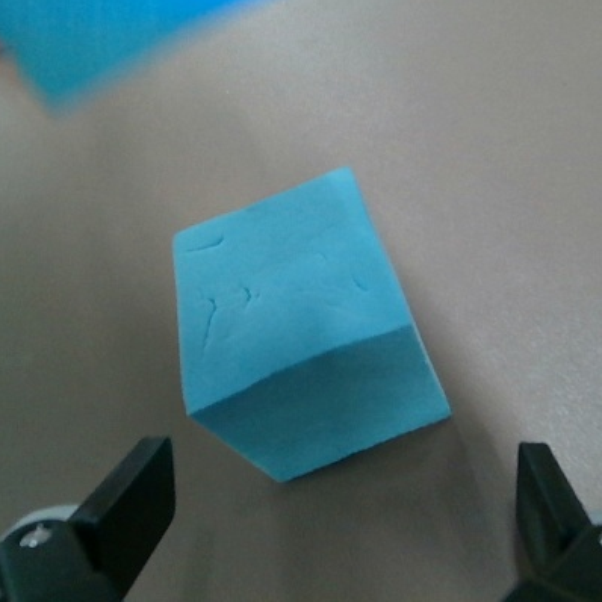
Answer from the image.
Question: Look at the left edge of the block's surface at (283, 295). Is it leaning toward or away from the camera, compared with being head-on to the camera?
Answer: Away from the camera.

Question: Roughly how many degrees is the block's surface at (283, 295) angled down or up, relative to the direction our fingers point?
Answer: 44° up.

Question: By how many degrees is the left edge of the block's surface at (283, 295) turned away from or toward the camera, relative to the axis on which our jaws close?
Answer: 12° away from the camera.

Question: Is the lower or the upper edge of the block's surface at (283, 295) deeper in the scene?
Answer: The upper edge.

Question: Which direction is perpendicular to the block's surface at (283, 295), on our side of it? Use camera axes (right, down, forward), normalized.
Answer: (-0.32, -0.51, -0.80)

